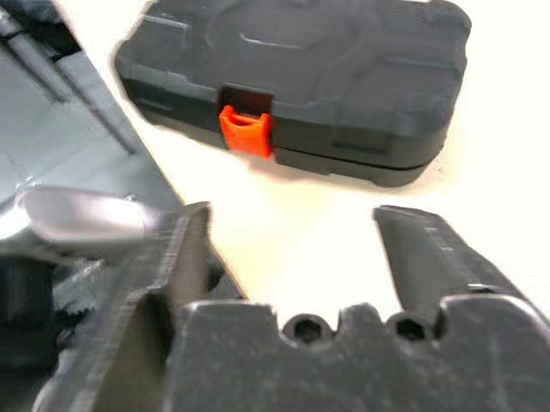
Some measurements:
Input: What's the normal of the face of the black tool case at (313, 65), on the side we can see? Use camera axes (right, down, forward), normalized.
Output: x=-0.10, y=-0.44, z=-0.89
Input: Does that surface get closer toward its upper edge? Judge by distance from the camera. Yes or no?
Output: No
